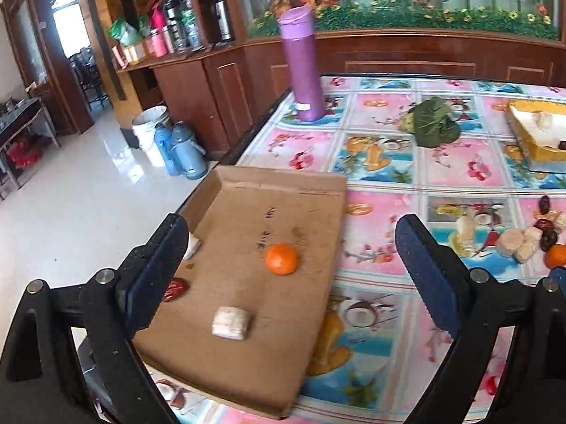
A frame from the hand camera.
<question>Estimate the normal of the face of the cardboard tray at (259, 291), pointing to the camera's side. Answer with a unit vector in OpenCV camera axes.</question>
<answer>x=-0.18, y=-0.66, z=-0.73</answer>
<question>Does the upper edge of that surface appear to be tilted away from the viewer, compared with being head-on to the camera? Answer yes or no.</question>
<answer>yes</answer>
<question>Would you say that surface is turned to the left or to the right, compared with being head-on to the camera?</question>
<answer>to the left</answer>
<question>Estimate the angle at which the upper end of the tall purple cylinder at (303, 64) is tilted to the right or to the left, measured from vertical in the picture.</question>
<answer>10 deg to the left</answer>
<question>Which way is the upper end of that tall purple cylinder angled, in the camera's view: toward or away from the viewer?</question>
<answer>toward the viewer</answer>
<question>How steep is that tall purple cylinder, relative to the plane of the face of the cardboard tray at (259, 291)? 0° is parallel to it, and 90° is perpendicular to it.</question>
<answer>89 deg</answer>
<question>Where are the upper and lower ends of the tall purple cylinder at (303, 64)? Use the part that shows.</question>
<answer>(293, 8) and (313, 121)</answer>
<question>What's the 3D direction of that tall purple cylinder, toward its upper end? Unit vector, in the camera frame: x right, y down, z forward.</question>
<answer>x=-0.20, y=-0.67, z=-0.72</answer>
